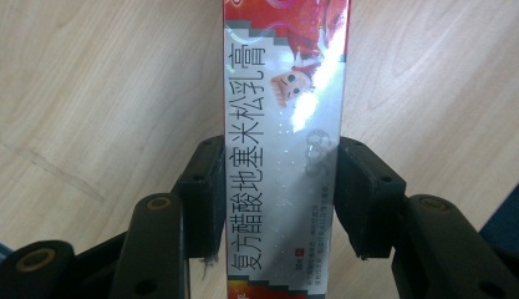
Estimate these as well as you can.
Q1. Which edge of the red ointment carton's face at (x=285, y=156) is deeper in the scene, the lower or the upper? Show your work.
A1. Normal (right, down, forward): [0.03, 0.17, -0.98]
Result: the lower edge

